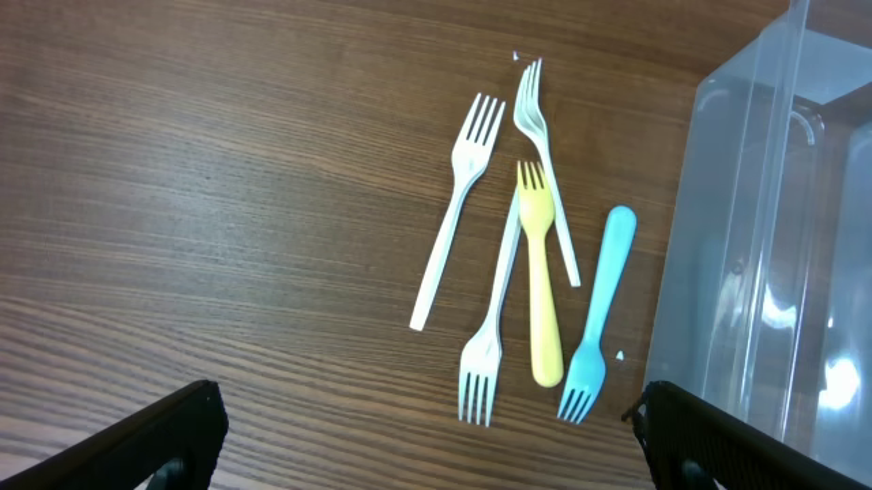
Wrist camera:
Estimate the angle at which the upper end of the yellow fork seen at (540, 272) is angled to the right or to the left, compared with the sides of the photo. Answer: left by 4°
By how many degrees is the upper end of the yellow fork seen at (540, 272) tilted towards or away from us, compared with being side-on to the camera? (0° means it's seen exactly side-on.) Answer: away by 4°
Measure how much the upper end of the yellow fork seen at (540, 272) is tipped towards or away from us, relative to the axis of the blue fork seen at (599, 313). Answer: towards by 7°
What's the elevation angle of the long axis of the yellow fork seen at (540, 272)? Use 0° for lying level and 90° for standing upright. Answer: 0°
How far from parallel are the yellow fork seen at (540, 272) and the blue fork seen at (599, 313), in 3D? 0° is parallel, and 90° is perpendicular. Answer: 19°
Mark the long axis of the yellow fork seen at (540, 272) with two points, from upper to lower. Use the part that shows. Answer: (531, 161) and (548, 387)
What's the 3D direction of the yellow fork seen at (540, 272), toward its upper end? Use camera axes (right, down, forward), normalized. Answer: (-0.04, -0.99, 0.14)
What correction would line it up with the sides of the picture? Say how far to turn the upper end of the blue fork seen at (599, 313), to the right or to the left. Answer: turn it left by 13°
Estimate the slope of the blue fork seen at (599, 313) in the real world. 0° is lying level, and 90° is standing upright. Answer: 1°
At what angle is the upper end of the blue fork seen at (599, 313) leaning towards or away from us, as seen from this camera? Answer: away by 8°
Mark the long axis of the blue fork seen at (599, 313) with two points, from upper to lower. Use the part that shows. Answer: (624, 206) and (573, 423)
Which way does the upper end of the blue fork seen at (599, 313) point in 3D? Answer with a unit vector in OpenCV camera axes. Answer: (0.29, -0.94, 0.17)
